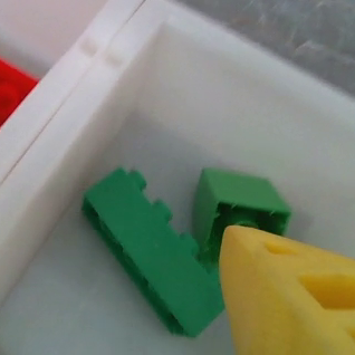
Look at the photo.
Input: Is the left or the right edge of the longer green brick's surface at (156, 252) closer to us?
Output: The left edge
